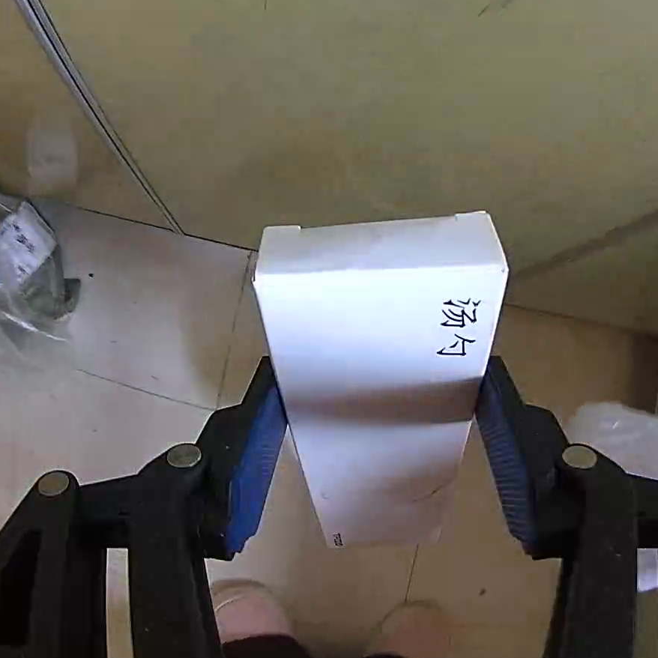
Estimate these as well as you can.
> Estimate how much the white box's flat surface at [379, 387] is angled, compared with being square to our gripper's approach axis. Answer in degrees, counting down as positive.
18
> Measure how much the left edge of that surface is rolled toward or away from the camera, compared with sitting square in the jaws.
3 degrees toward
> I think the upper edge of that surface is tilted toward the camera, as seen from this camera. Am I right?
Yep
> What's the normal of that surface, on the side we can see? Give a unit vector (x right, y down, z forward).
x=-0.03, y=0.67, z=-0.74
